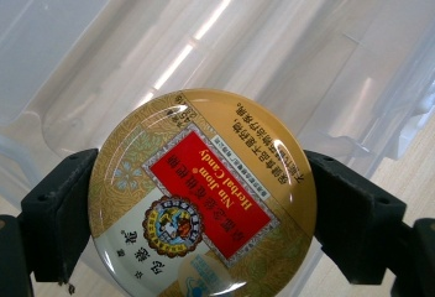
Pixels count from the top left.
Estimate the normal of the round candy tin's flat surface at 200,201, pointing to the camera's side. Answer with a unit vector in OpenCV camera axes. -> [0.16, -0.06, -0.99]
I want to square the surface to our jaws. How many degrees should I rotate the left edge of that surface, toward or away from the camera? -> 0°
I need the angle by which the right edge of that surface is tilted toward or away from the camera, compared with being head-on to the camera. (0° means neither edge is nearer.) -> 5° away
